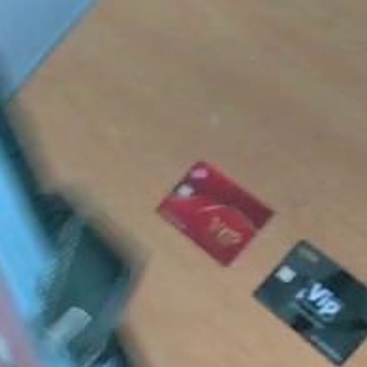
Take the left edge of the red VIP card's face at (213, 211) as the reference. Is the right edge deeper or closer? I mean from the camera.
Closer.
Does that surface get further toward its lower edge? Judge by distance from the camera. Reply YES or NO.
NO
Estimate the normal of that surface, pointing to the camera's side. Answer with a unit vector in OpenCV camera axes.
[-0.41, -0.48, -0.77]
